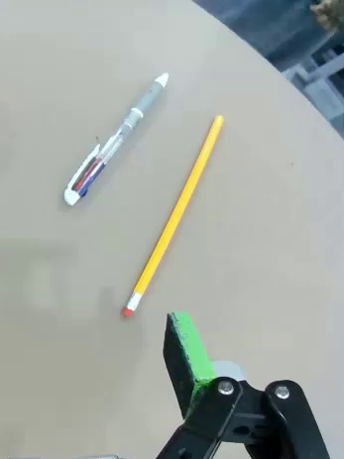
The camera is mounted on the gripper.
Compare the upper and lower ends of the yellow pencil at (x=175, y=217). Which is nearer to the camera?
The lower end.
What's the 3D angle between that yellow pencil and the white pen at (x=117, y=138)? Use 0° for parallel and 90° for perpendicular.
9°.
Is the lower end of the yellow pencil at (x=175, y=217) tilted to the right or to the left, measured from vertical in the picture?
To the left.
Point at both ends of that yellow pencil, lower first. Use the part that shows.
(x=125, y=316) and (x=220, y=115)
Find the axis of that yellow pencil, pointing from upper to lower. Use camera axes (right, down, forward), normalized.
x=-0.41, y=0.84, z=-0.35
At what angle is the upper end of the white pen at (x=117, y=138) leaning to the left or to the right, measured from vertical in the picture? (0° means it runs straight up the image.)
40° to the right.
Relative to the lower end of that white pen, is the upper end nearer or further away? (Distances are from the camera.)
Further away.
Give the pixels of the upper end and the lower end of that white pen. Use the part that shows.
(x=169, y=75) and (x=64, y=201)
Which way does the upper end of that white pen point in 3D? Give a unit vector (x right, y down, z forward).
x=0.55, y=-0.77, z=0.33
